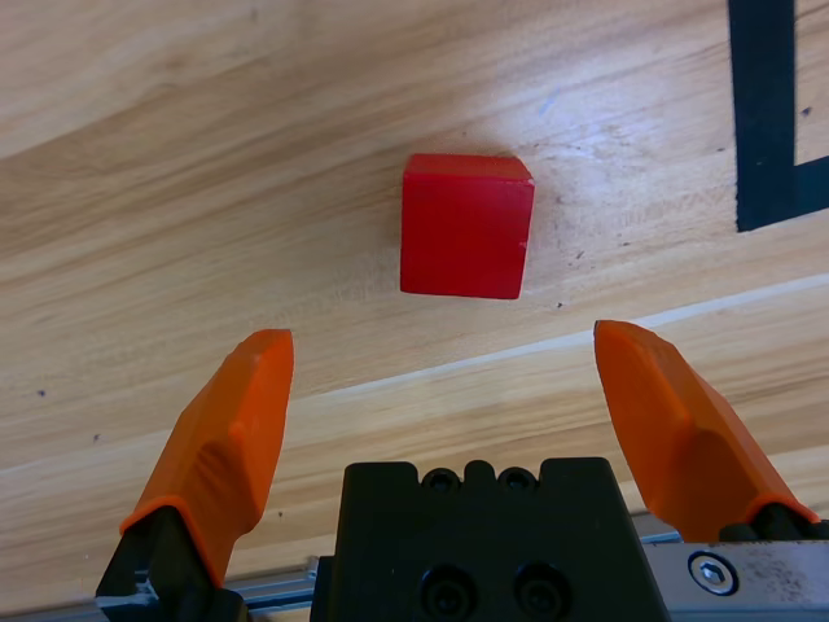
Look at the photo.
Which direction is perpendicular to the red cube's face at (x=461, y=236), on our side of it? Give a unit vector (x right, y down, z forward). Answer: [-0.06, 0.46, -0.89]
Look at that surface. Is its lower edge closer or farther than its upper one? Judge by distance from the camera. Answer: Farther.
